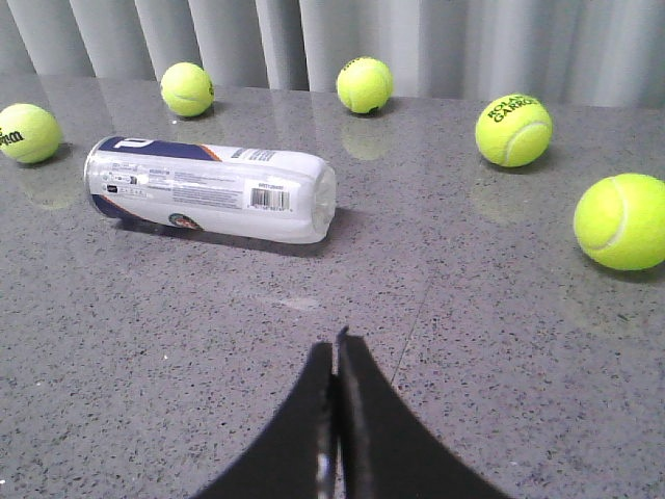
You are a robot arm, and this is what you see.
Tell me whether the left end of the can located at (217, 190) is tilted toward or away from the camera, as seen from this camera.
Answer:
away
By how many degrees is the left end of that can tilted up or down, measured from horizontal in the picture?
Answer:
7° up
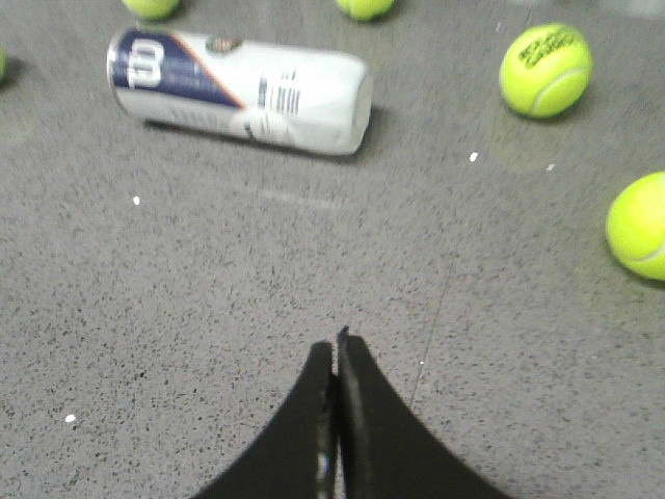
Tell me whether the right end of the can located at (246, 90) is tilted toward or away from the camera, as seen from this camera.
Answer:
toward
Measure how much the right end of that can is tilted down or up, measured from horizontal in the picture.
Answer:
9° down
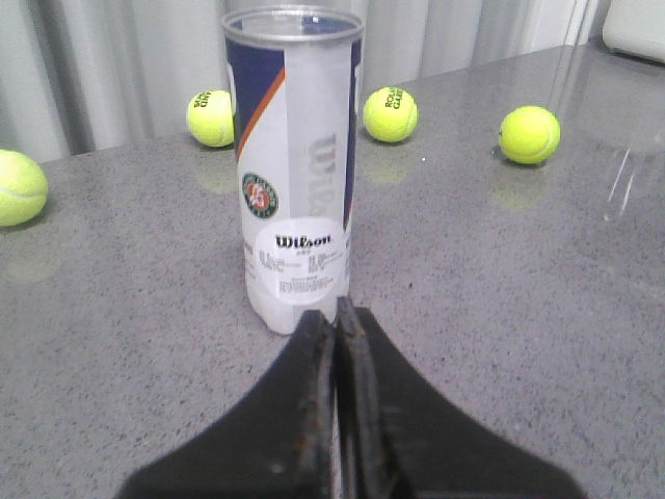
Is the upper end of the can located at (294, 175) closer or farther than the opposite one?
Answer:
closer
